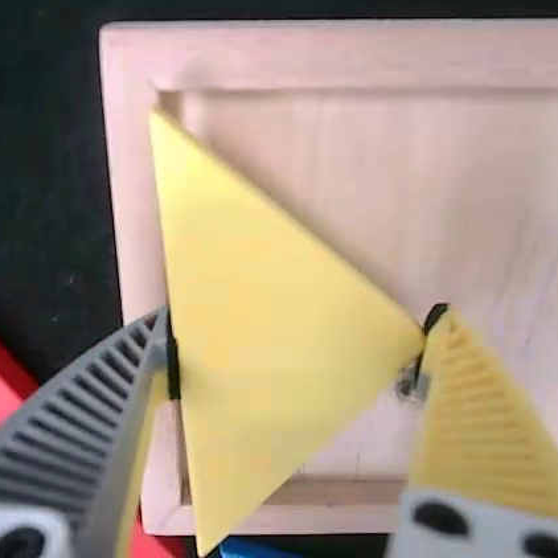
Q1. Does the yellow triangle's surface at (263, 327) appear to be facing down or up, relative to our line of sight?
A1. Down

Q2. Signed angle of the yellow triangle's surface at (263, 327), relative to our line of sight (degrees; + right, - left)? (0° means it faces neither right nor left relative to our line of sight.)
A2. 2

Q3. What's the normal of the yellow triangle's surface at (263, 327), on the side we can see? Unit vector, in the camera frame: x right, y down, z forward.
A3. x=0.05, y=0.45, z=-0.89

